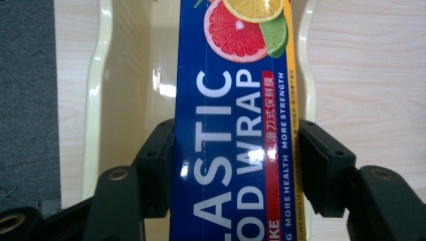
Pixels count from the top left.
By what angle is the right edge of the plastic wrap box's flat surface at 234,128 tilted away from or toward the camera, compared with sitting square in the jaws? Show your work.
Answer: Normal (right, down, forward): (0.02, -0.20, -0.98)
Line between the fingertips: (1.00, 0.00, 0.00)
Result: 1° away
